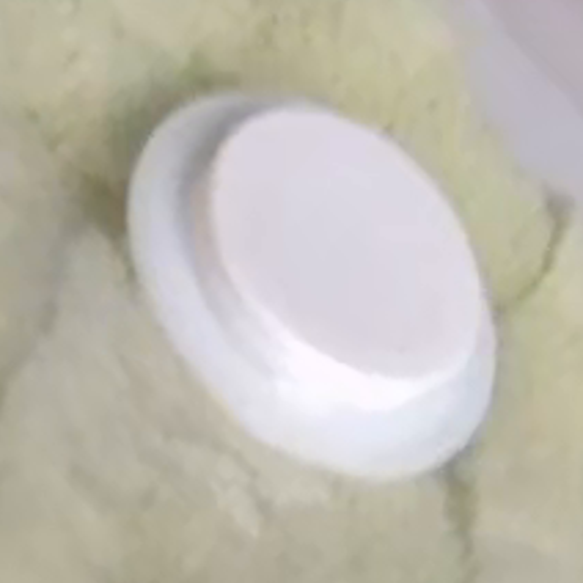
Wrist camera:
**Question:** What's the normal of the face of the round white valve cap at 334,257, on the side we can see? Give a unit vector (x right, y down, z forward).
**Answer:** (0.49, -0.57, -0.66)

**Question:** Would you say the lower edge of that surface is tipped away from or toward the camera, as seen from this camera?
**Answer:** Toward

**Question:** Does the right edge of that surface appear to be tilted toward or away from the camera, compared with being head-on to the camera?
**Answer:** Away

